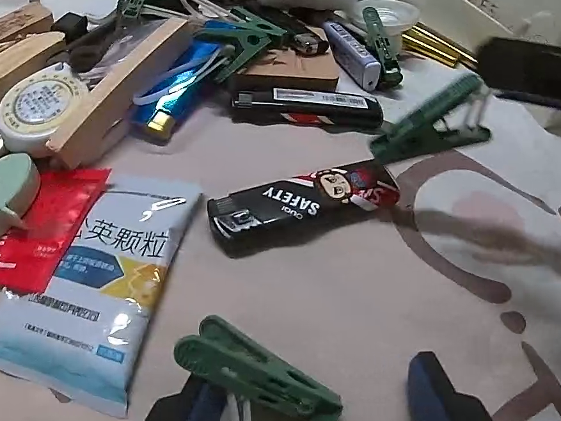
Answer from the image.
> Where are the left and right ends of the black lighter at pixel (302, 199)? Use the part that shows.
(208, 224) and (396, 177)
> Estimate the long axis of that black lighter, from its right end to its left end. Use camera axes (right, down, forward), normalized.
(-0.93, 0.24, -0.26)
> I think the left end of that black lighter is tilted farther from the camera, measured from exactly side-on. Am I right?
No
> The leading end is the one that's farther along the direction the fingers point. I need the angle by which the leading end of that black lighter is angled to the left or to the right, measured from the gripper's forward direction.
69 degrees to the right
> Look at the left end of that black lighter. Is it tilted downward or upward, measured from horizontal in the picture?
Downward
